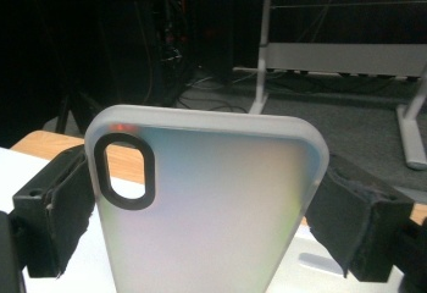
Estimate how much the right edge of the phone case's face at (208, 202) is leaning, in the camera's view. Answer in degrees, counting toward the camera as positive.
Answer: -1
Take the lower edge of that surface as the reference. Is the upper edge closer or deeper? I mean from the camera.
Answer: closer
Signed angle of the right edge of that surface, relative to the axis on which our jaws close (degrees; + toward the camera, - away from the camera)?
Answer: 6
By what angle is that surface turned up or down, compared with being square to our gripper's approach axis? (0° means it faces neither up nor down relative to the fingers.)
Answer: down by 13°
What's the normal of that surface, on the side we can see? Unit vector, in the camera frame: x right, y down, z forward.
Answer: x=0.04, y=0.50, z=-0.87
